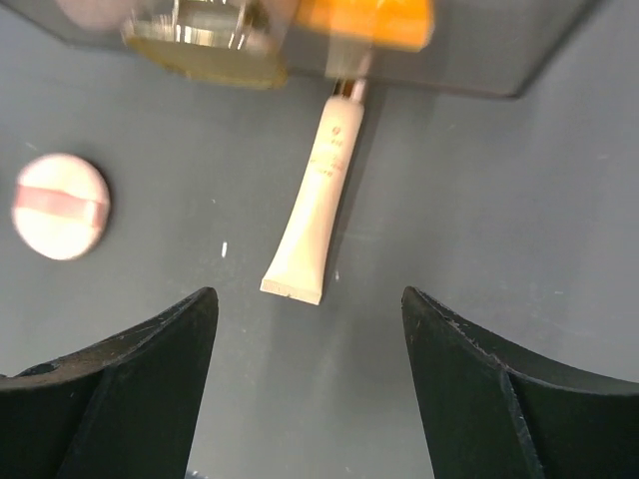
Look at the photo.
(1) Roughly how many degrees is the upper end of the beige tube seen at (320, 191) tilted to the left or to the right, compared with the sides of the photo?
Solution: 16° to the right
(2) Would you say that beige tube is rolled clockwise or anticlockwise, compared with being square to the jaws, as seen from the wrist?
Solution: clockwise
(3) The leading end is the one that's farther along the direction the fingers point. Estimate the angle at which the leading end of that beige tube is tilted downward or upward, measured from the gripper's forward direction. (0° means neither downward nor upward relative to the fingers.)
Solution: 47° upward
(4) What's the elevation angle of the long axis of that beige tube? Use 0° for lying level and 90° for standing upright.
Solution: 5°
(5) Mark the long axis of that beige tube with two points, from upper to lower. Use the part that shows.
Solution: (353, 77) and (288, 298)
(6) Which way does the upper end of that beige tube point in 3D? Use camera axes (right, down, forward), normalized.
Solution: [0.28, -0.95, -0.10]
